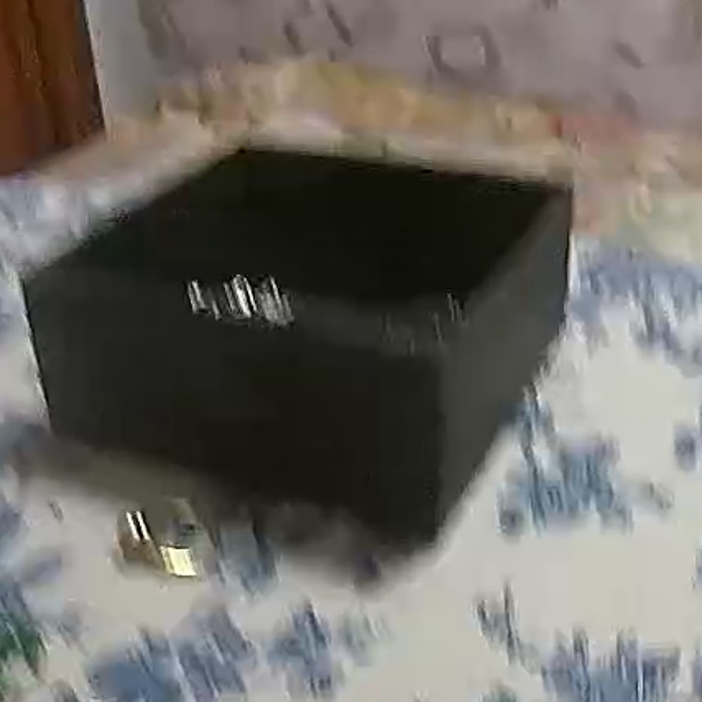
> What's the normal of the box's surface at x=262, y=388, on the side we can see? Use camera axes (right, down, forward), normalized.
x=-0.43, y=0.47, z=-0.77
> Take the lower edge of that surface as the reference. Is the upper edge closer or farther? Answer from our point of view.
Closer
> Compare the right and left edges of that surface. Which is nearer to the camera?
Right
